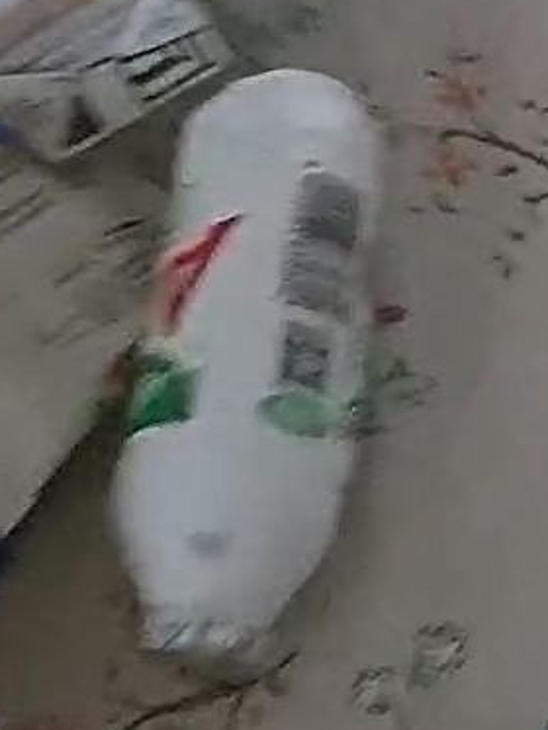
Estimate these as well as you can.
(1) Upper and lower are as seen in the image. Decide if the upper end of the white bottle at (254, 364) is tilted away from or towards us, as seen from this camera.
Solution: Away from us
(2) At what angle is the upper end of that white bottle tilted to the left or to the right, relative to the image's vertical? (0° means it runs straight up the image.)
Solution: To the right by 9°
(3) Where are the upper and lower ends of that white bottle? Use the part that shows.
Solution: (307, 69) and (209, 660)
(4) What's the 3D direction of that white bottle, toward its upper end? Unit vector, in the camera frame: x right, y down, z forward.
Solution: [0.14, -0.91, 0.40]
